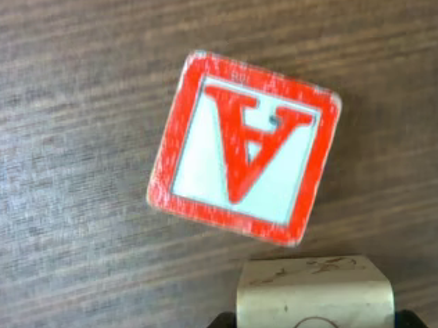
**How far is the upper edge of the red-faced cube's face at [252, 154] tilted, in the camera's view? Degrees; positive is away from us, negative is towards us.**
-2

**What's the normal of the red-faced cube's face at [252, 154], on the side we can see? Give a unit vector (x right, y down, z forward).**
(-0.17, 0.06, -0.98)

